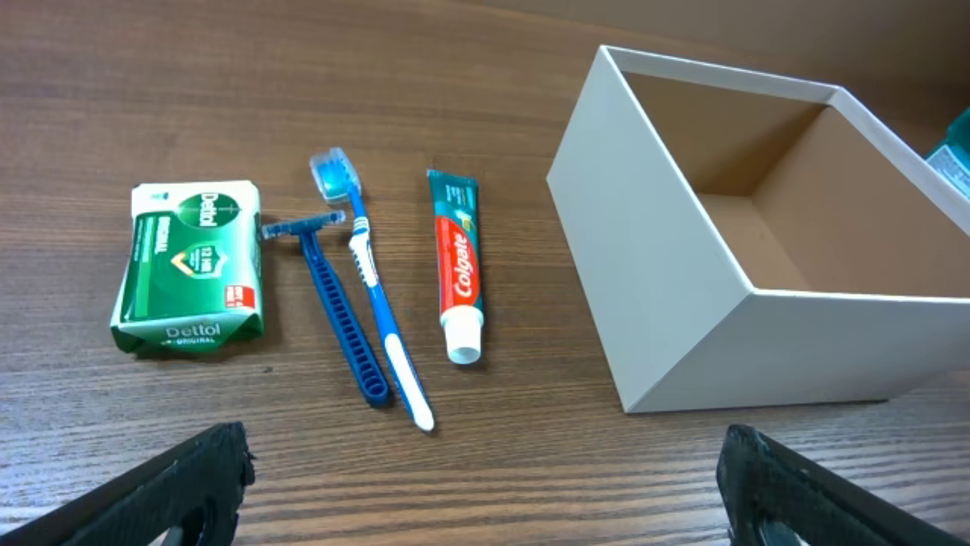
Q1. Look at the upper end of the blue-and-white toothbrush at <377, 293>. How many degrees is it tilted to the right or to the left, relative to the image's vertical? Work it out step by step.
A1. Ends: upper <331, 149>; lower <422, 434>
Result: left by 18 deg

